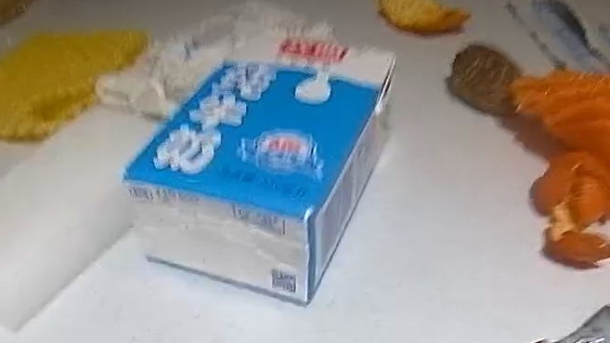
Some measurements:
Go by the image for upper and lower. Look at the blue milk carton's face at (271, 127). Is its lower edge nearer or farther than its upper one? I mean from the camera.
nearer
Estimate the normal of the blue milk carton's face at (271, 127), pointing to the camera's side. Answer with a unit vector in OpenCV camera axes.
(0.00, -0.76, -0.65)
